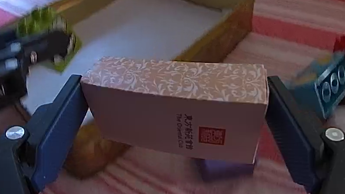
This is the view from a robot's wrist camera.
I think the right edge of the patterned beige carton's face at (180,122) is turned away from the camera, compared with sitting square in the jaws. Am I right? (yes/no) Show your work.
Normal (right, down, forward): x=-0.24, y=0.64, z=-0.73
Line between the fingertips: x=1.00, y=0.00, z=0.00
Result: No.

